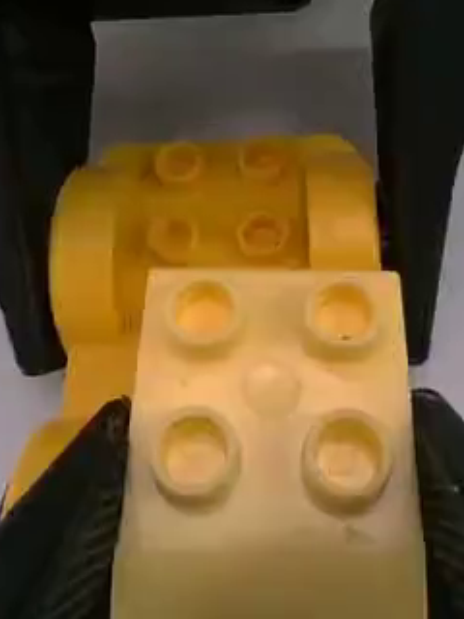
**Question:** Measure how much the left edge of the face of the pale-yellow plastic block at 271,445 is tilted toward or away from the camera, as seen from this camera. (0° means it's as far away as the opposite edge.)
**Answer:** away by 1°

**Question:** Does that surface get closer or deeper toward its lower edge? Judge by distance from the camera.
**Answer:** closer

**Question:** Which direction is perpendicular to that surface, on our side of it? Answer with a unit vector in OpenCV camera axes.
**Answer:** [-0.07, -0.39, -0.92]

